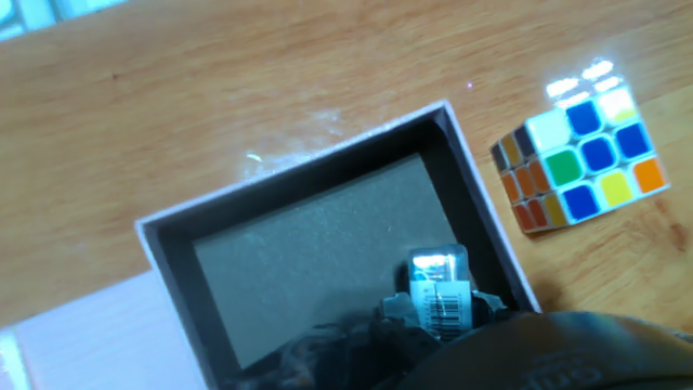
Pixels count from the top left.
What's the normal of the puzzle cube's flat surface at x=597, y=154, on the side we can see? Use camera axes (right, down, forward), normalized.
(0.04, -0.10, -0.99)
